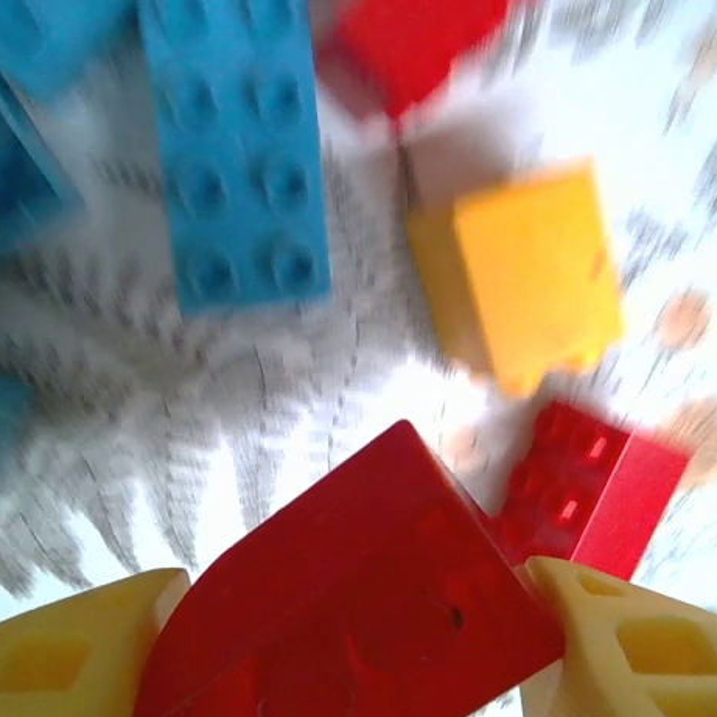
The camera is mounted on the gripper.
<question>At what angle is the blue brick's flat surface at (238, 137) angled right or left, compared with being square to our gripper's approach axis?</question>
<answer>11 degrees right</answer>
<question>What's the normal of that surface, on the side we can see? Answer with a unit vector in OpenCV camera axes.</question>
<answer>(0.20, 0.18, -0.96)</answer>
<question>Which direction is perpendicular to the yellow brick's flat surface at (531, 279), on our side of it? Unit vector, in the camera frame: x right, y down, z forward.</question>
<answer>(0.22, 0.17, -0.96)</answer>
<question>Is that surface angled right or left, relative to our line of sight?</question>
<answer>Right</answer>
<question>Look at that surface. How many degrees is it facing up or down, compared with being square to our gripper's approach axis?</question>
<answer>14 degrees up</answer>
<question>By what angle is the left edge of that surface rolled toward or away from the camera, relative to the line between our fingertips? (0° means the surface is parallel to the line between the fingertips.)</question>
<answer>11 degrees toward</answer>
